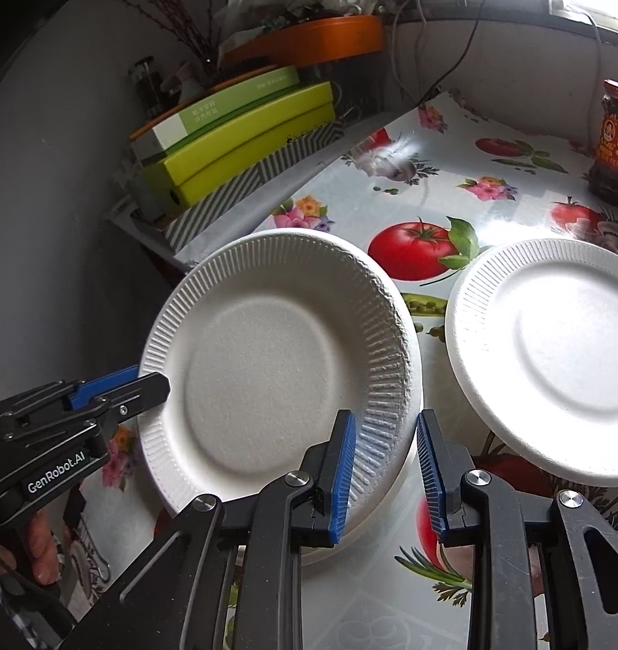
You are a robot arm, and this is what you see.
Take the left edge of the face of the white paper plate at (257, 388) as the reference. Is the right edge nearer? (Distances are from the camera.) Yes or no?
Yes
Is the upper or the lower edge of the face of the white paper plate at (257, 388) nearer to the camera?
Lower
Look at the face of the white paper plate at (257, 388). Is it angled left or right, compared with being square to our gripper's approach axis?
Left
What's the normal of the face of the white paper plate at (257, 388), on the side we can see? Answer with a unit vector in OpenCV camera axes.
(-0.36, -0.45, -0.82)
